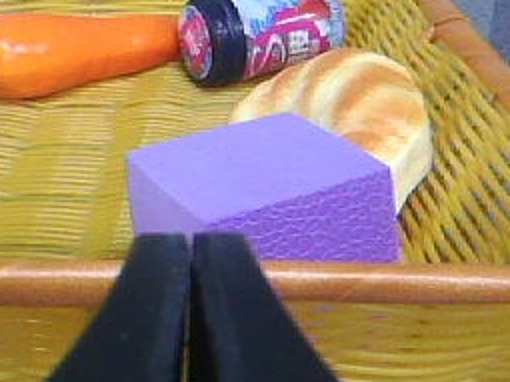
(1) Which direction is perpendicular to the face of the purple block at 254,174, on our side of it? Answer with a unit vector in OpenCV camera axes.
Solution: x=-0.06, y=-0.91, z=-0.41
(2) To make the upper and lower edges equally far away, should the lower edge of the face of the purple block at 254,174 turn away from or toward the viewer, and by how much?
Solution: turn it away from the viewer by 67 degrees
